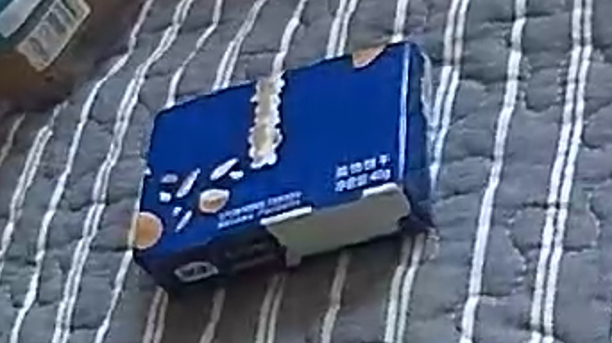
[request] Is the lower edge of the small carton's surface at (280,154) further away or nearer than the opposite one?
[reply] Nearer
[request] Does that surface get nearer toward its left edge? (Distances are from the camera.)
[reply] No
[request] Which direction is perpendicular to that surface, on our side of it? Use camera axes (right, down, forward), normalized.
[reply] x=-0.43, y=-0.59, z=-0.69
